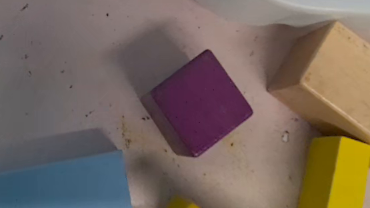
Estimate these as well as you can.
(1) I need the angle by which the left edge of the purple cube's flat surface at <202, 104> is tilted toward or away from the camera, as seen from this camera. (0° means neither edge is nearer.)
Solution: 13° toward
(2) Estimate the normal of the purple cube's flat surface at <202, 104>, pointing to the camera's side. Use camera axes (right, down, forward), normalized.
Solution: (0.18, -0.03, -0.98)
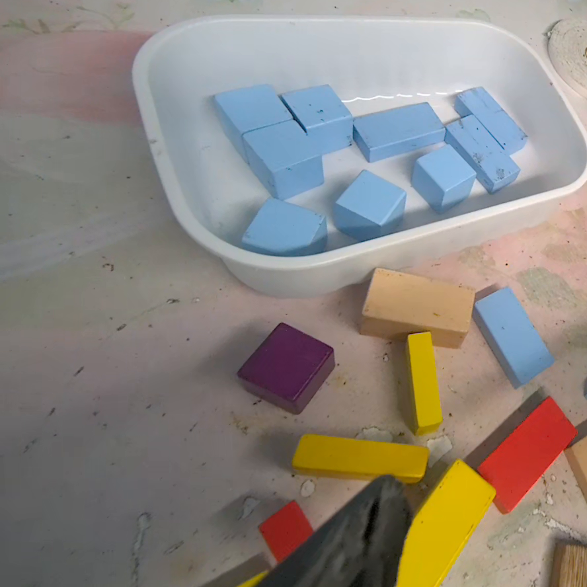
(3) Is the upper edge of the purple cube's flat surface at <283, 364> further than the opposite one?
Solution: yes
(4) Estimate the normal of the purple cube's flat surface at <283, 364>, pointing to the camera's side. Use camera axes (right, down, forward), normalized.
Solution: (-0.09, -0.35, -0.93)
